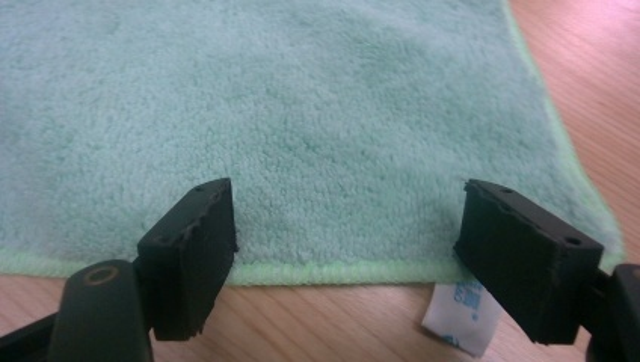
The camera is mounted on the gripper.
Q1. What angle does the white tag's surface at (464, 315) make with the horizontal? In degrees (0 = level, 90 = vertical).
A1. 1 degree

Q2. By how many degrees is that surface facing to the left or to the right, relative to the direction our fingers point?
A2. Right by 2 degrees

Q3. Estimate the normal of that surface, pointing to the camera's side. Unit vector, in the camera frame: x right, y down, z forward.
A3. x=0.04, y=-0.37, z=-0.93

